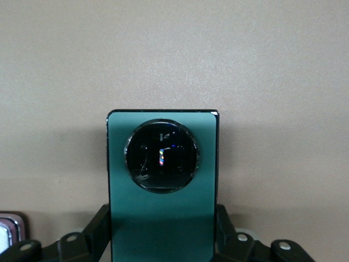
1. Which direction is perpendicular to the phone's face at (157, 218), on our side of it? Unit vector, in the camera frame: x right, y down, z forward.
[-0.02, 0.09, -1.00]
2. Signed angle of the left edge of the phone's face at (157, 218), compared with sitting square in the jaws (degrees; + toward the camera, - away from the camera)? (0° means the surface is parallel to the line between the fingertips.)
-1
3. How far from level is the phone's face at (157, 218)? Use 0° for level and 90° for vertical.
1 deg
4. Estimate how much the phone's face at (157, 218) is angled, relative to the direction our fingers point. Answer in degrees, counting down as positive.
1
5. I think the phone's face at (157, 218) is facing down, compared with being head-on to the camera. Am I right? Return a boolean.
true
